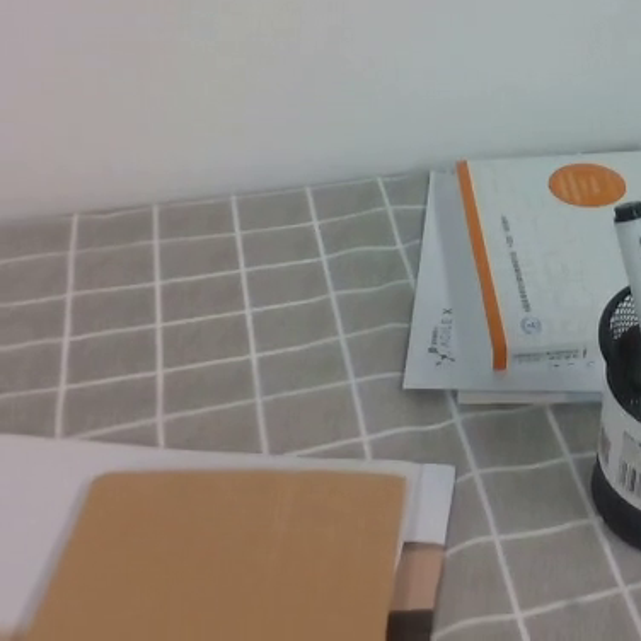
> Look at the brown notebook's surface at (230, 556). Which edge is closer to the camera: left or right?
Right
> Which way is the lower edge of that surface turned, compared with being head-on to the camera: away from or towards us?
Towards
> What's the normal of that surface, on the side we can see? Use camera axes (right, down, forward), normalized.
[-0.10, -0.77, -0.63]
